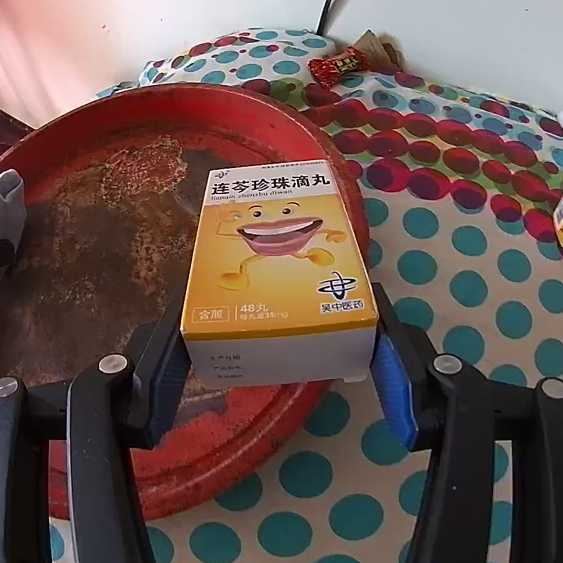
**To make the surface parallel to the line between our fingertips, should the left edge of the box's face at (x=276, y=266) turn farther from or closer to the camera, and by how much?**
turn it 4° closer to the camera

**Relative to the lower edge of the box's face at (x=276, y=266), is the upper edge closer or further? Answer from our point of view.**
further

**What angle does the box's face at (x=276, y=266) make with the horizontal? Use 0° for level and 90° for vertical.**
13°

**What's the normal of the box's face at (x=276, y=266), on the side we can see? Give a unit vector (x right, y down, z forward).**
(-0.05, -0.67, -0.74)

